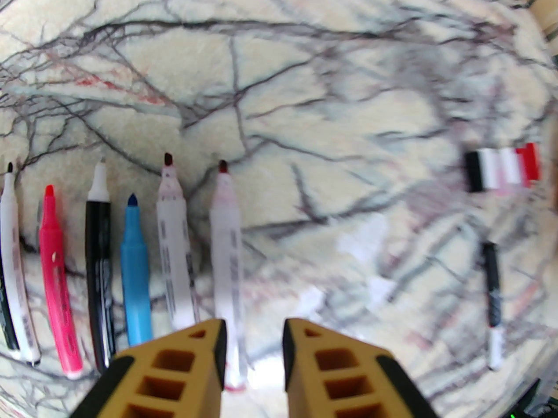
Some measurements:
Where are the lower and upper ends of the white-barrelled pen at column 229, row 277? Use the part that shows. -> column 240, row 389 and column 221, row 160
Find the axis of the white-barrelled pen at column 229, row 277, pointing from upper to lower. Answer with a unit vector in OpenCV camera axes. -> x=0.08, y=0.99, z=-0.07
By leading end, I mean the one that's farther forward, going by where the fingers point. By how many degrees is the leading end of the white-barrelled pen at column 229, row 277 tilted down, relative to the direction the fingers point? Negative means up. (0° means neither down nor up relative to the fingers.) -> -54
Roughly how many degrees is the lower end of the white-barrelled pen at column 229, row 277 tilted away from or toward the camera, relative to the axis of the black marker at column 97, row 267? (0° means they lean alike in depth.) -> toward the camera by 2°
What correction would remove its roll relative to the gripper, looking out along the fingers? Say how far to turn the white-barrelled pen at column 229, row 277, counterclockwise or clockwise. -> turn it clockwise by 5°
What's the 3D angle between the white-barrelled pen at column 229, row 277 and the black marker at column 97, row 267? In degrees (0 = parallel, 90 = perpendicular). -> 5°
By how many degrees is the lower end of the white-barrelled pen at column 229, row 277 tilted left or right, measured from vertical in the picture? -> right by 5°
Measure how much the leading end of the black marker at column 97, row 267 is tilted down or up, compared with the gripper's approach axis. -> up by 55°
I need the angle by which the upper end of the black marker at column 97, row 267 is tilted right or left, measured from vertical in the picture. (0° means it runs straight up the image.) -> left by 2°
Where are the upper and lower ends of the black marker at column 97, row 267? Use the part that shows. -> column 102, row 159 and column 109, row 372
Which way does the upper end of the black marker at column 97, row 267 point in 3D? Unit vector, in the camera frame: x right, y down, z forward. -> x=0.01, y=-1.00, z=0.05
